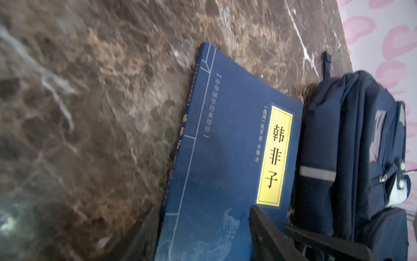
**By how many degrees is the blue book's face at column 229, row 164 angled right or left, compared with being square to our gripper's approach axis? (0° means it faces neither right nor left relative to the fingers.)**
Right by 30 deg.

